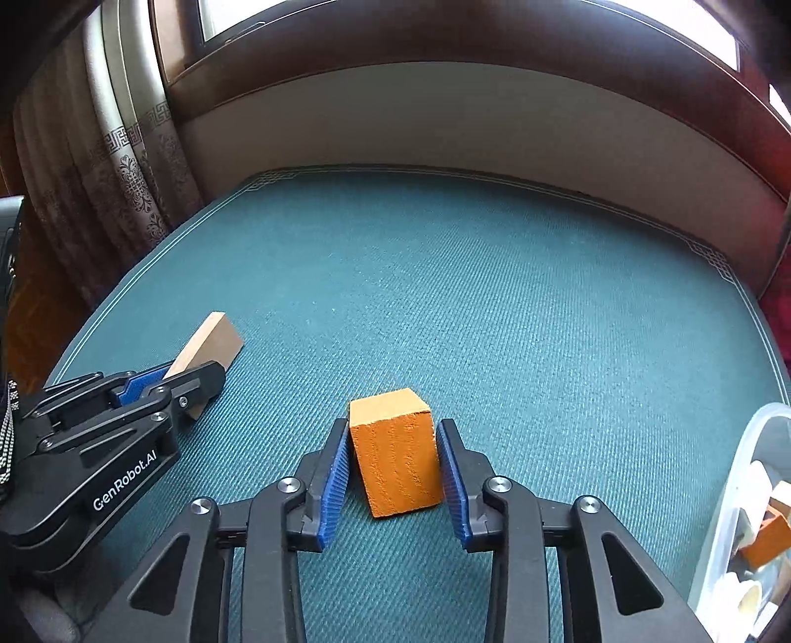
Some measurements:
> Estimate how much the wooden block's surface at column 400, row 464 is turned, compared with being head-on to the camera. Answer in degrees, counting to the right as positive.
8
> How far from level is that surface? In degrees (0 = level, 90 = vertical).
42°
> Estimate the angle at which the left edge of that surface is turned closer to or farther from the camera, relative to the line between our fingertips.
closer by 7°
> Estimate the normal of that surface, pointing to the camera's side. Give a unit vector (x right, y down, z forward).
(0.12, -0.05, -0.99)
